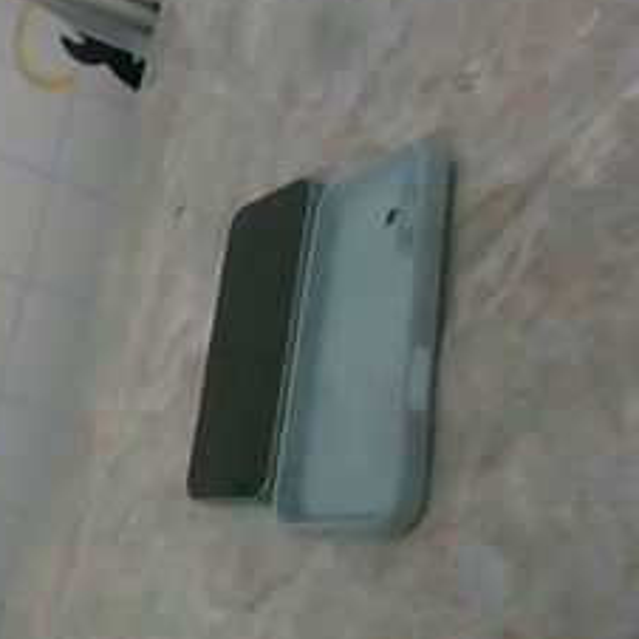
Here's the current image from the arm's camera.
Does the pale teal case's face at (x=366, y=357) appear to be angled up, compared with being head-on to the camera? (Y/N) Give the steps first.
Normal (right, down, forward): (-0.83, -0.30, -0.47)
Result: Y
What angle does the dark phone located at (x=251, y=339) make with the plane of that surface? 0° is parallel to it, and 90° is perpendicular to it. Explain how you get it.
Ends: upper (x=281, y=177); lower (x=221, y=506)
Axis, lower to upper (right, down, forward): (0.17, -0.94, 0.28)
Other normal: (-0.83, -0.30, -0.47)
Result: 1 degree
